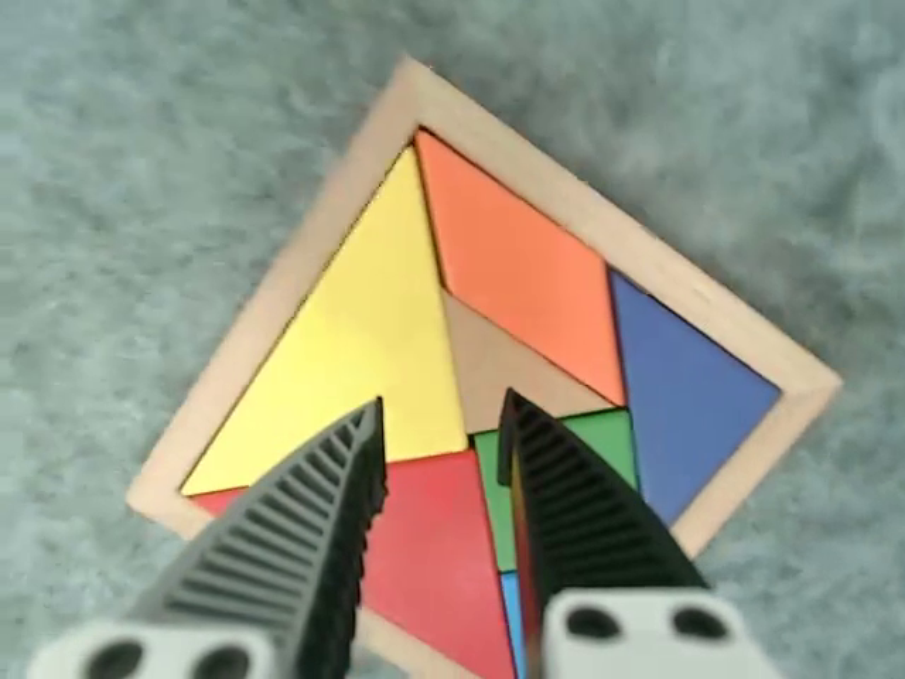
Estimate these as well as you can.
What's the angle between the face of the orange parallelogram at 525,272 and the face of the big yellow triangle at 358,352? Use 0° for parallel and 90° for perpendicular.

2 degrees.

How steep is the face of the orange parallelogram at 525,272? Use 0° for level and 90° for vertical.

3 degrees.

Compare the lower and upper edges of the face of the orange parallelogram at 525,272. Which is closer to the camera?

Upper.

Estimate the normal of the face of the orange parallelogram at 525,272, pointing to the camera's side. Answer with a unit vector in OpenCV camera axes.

(0.03, 0.26, -0.97)

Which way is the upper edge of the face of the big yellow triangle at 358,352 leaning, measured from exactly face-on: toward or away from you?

Toward.

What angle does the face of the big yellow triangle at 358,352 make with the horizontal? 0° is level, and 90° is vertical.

4 degrees.

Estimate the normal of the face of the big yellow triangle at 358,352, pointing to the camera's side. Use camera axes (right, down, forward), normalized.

(0.04, 0.23, -0.97)

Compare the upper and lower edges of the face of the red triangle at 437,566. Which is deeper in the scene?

Lower.

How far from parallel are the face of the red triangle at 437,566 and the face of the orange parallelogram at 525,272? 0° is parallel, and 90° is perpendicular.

2 degrees.

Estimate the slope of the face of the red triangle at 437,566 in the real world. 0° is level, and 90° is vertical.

1 degree.

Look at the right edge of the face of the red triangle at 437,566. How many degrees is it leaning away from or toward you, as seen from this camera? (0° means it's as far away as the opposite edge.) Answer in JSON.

{"direction": "toward", "degrees": 1}

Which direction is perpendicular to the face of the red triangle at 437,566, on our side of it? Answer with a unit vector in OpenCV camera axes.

(0.01, 0.28, -0.96)

